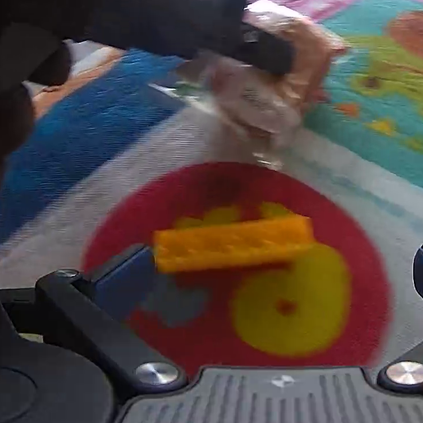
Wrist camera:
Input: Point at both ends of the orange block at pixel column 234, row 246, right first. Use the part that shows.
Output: column 316, row 235 and column 152, row 255
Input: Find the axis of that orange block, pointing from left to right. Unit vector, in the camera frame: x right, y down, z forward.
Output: [0.99, -0.12, -0.08]
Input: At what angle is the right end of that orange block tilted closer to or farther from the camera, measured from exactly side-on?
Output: 2° closer to the camera
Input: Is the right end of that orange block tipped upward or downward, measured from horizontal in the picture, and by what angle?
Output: 7° upward
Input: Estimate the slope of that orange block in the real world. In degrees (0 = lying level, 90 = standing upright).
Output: 0°
